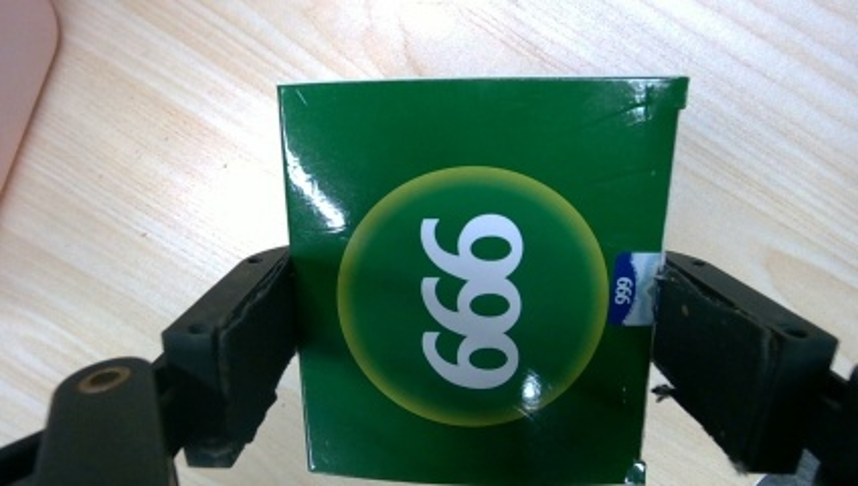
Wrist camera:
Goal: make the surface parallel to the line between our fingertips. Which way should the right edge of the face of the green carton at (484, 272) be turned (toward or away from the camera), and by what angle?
turn it away from the camera by 7 degrees
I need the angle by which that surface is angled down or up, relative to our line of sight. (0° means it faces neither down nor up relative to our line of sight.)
down by 16 degrees
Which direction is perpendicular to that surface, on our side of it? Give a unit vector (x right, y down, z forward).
[-0.11, 0.21, -0.97]
